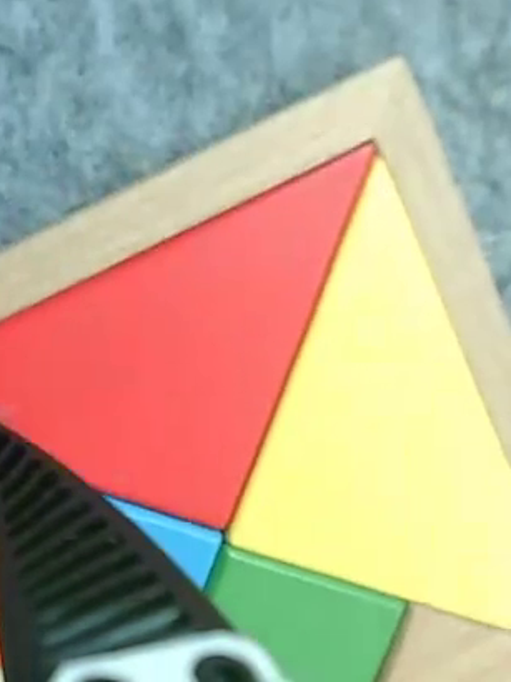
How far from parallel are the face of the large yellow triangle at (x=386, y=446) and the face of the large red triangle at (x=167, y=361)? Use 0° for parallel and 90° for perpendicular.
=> 3 deg
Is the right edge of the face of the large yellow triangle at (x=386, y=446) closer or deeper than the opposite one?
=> Deeper
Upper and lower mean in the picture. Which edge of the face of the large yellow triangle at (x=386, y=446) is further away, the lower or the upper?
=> Lower
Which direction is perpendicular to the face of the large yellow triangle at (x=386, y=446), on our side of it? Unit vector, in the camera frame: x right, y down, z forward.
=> (0.40, 0.19, -0.89)
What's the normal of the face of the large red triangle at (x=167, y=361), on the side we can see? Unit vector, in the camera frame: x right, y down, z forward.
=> (0.36, 0.17, -0.92)
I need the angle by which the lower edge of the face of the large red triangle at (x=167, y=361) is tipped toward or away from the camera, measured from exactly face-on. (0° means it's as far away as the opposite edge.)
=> 12 deg away
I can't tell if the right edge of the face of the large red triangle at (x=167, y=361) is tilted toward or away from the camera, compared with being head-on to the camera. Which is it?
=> Away
